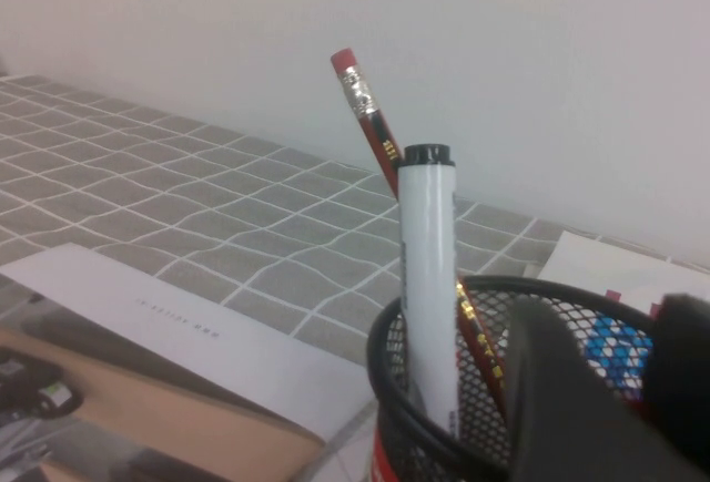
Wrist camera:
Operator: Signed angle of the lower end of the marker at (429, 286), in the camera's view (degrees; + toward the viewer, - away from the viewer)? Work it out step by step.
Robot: Ends: lower (434, 436); upper (424, 145)
Axis, upper to lower (right, down, forward): [0.02, 1.00, -0.09]
Result: 1
